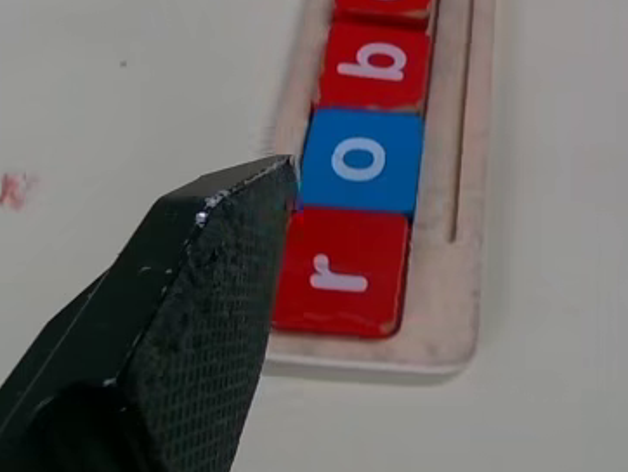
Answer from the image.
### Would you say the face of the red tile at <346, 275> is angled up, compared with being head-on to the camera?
yes

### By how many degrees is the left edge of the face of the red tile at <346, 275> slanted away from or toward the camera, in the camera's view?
3° away

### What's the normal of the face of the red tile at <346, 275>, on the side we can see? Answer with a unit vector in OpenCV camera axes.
x=-0.08, y=-0.39, z=-0.92

